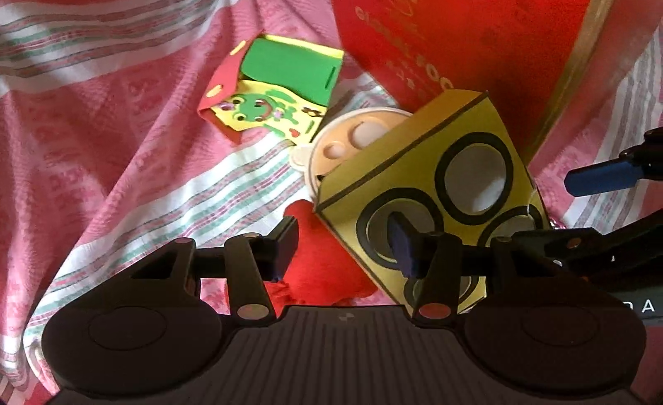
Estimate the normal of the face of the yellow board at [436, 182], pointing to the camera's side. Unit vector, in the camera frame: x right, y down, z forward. (-0.04, 0.26, -0.96)
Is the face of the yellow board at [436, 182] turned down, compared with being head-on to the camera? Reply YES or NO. YES
